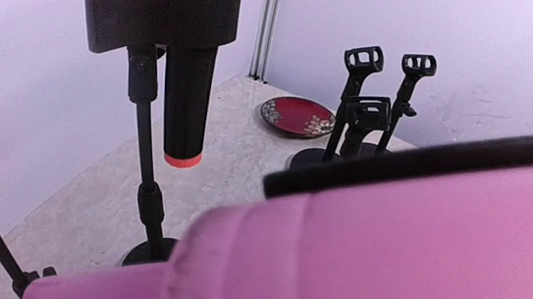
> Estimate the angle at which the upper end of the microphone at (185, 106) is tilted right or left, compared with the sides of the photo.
Right by 4°
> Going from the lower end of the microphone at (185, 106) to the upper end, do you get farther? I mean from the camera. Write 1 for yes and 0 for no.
0
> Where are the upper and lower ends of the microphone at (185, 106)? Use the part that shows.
(191, 45) and (182, 168)
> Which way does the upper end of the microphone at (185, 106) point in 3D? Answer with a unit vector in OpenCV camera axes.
[0.17, -0.82, -0.54]
